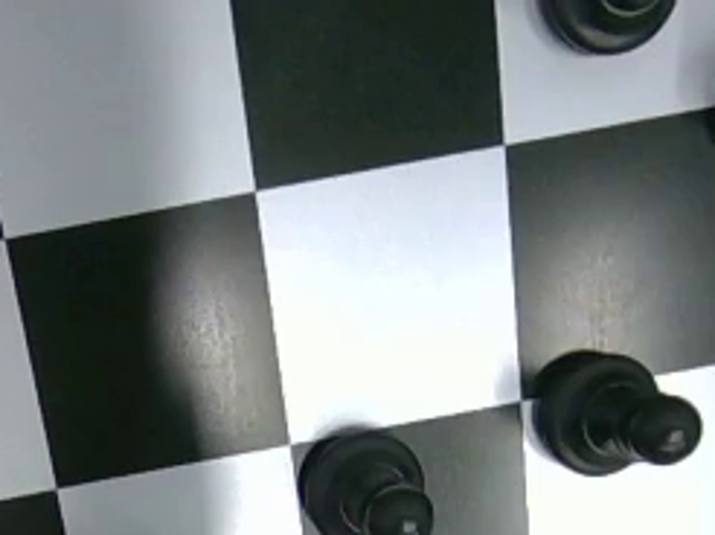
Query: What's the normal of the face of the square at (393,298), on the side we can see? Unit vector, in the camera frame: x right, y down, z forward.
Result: x=0.23, y=0.00, z=-0.97
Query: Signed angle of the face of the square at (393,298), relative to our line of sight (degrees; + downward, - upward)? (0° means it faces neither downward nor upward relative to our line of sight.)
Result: 2
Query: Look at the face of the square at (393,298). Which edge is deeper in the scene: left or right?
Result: The right edge
